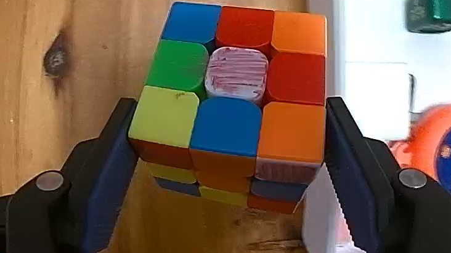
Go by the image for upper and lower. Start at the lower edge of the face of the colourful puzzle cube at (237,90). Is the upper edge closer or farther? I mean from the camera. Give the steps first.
Normal (right, down, forward): [-0.05, -0.35, -0.94]
Result: Farther.
